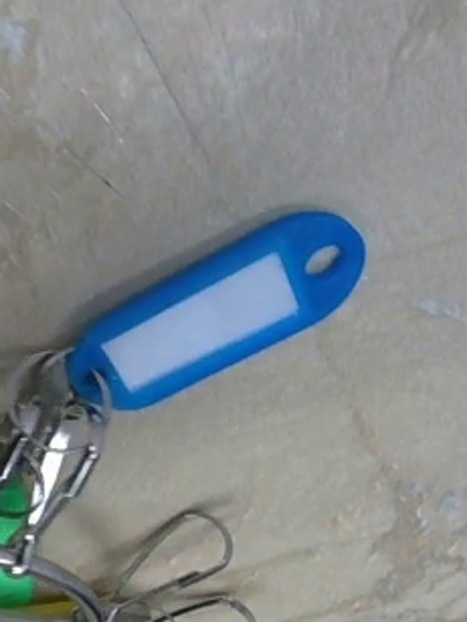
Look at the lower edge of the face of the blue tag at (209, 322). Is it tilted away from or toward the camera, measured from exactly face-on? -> away
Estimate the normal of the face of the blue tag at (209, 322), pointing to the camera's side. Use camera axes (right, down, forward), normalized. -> [0.35, 0.50, -0.79]
